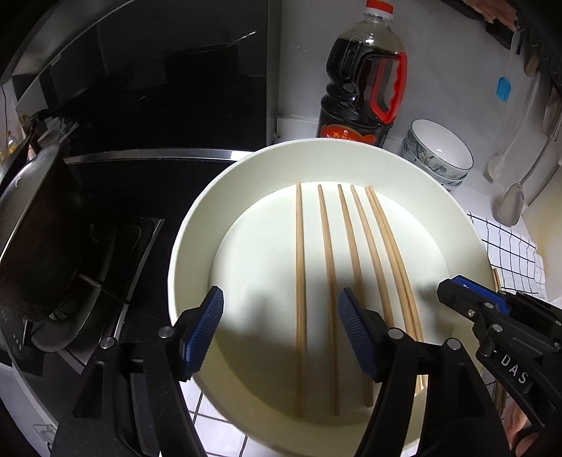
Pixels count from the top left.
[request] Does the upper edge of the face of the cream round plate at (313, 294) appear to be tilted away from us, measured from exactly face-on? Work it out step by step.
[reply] Normal (right, down, forward): (0.04, -0.56, -0.83)
Result: yes
